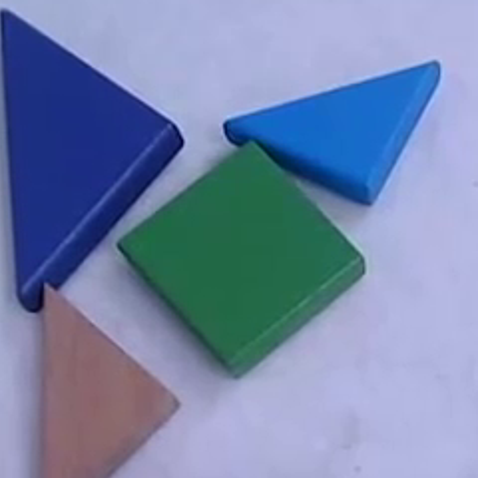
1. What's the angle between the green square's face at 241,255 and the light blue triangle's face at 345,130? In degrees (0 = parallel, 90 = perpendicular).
2°
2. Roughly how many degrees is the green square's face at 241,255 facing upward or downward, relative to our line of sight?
upward by 26°
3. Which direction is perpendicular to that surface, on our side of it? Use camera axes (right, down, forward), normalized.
(-0.21, -0.45, -0.87)
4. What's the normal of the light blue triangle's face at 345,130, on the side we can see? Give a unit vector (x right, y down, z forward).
(-0.22, -0.47, -0.85)
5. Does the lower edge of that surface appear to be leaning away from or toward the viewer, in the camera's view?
toward the viewer
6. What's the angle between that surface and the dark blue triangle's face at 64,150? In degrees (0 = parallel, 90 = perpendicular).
2°
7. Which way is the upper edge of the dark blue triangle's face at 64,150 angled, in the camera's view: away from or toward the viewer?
away from the viewer
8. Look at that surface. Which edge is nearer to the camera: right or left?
the right edge
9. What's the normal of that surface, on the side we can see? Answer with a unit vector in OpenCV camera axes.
(-0.21, -0.45, -0.87)
